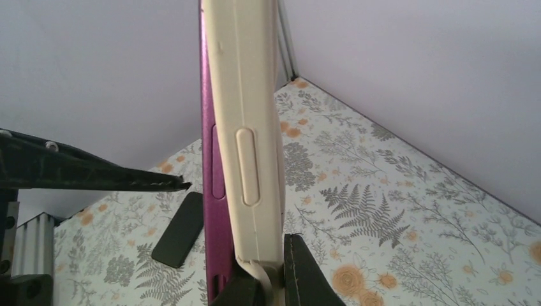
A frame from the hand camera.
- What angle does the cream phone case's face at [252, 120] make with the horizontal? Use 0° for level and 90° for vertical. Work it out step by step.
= Normal (right, down, forward): [0.15, 0.37, -0.92]
Up: [-0.24, -0.64, -0.73]
Result: 66 degrees
